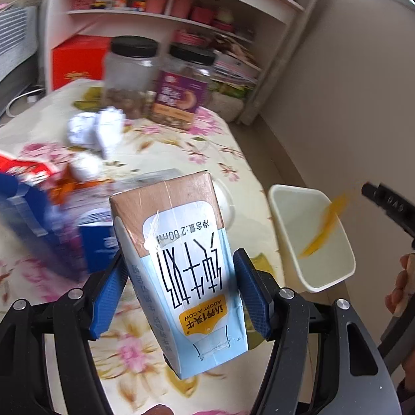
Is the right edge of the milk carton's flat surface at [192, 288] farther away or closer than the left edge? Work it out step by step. Normal (right, down, forward): (0.45, 0.03, -0.89)
Result: Farther away.
